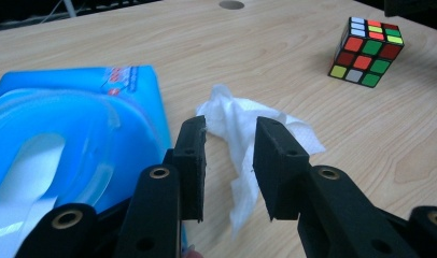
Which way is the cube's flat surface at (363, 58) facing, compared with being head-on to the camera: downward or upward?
down
